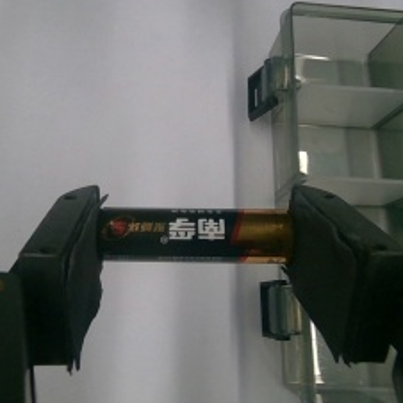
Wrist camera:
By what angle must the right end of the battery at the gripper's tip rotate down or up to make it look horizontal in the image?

Turn it 2 degrees up

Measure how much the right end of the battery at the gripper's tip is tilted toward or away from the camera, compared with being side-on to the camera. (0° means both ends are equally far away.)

5 degrees away

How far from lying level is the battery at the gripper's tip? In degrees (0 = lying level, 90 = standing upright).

3 degrees

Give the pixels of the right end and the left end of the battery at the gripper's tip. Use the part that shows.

(x=291, y=239) and (x=99, y=233)

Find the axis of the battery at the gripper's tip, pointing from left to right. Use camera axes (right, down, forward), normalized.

(1.00, 0.03, 0.09)

